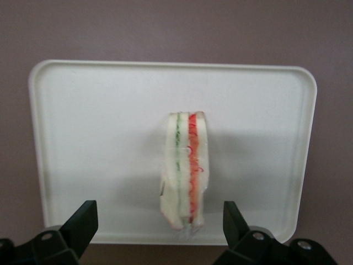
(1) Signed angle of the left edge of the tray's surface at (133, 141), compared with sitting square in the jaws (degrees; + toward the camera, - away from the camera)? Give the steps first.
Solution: Normal (right, down, forward): (0.01, 0.19, -0.98)
Line between the fingertips: (1.00, -0.01, 0.00)
Result: 0
